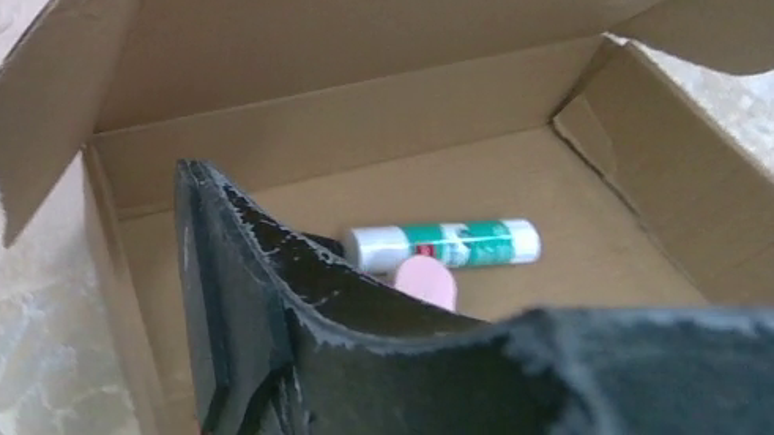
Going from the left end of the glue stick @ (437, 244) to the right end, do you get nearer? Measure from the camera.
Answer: no
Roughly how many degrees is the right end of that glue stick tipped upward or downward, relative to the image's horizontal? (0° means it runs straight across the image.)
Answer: up by 1°
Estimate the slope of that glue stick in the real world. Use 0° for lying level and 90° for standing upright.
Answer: 5°
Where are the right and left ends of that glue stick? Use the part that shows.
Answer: (539, 242) and (344, 245)
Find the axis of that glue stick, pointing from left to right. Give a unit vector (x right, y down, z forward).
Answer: (0.87, -0.04, 0.49)
